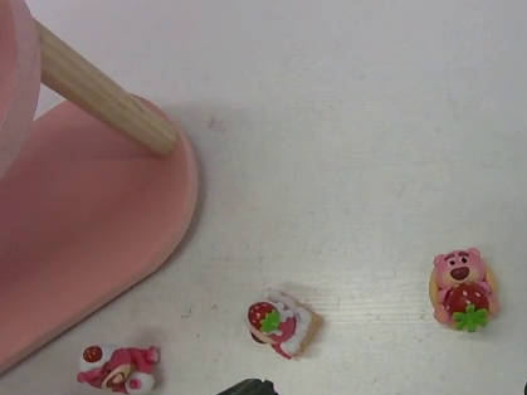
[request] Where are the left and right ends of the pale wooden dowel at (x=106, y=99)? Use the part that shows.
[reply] (x=23, y=40) and (x=173, y=148)
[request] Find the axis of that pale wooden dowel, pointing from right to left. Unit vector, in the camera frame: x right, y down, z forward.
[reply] (-0.40, -0.32, -0.86)
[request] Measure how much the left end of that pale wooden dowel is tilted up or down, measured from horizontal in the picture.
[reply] up by 36 degrees
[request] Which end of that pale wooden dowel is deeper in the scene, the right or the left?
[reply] the right end
